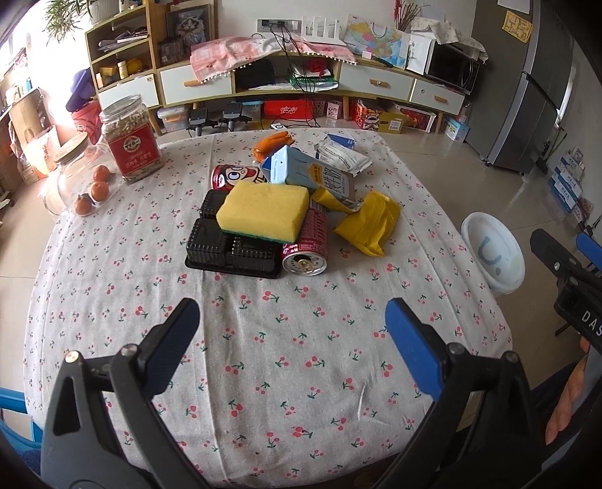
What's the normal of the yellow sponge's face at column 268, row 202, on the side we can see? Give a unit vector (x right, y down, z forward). [-0.04, -0.56, -0.83]
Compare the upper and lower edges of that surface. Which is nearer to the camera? lower
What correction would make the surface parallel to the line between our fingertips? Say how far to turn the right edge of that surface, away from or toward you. turn it 5° away from me
